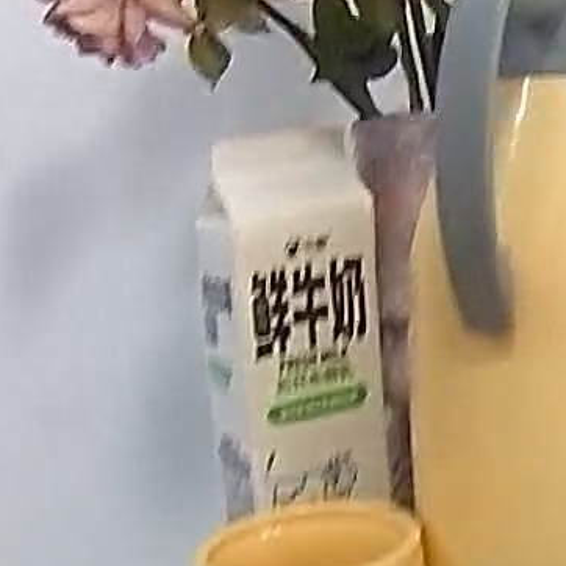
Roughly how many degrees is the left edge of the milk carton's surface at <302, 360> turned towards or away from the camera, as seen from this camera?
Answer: Towards by 18°.
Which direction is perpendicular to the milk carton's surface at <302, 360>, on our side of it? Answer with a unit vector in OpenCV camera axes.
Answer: [0.28, 0.07, -0.96]
